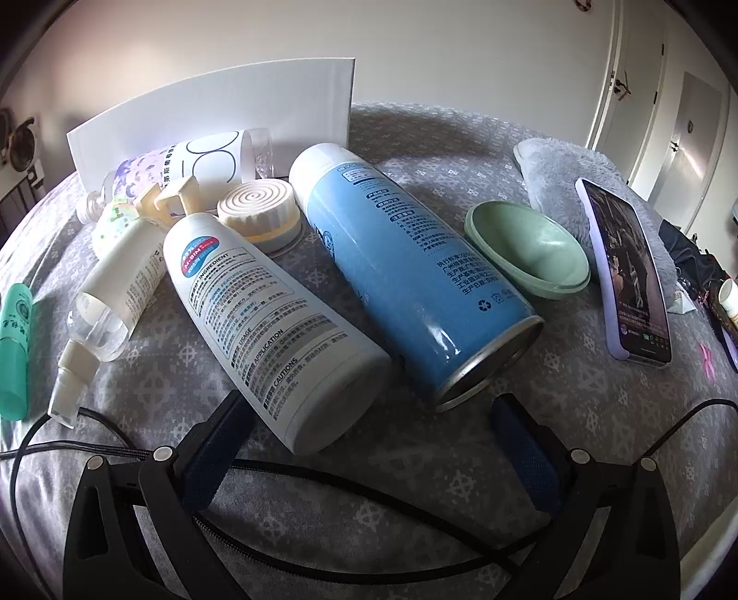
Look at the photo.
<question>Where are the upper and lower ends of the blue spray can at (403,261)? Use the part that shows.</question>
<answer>(302,153) and (496,377)</answer>
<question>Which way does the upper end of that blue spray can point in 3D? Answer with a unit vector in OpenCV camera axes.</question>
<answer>(-0.47, -0.70, 0.54)</answer>
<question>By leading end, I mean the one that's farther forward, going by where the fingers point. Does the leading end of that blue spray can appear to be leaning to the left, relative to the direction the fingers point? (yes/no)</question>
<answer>yes</answer>
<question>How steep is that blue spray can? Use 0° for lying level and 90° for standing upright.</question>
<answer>2°</answer>
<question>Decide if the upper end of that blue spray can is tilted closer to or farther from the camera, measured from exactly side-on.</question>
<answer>farther</answer>
